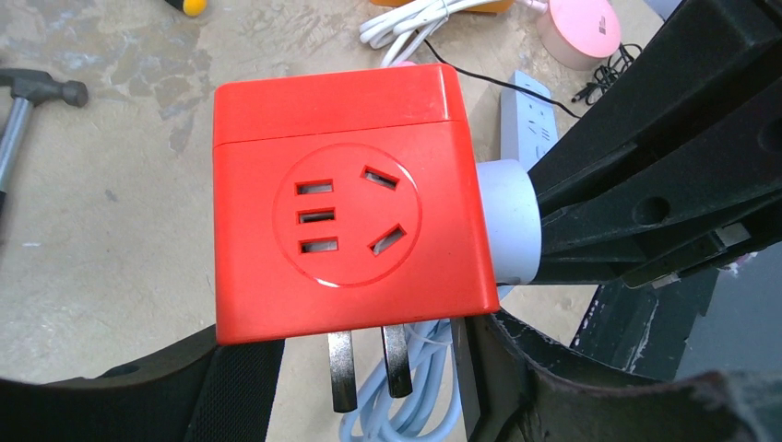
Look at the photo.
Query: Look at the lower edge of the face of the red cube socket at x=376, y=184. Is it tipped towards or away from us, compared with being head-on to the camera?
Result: Towards.
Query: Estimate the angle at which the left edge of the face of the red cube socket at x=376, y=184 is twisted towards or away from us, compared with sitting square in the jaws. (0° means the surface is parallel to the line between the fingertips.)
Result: 1° towards.
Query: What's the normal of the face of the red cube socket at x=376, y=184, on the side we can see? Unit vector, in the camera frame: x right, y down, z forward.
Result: x=0.02, y=-0.24, z=-0.97
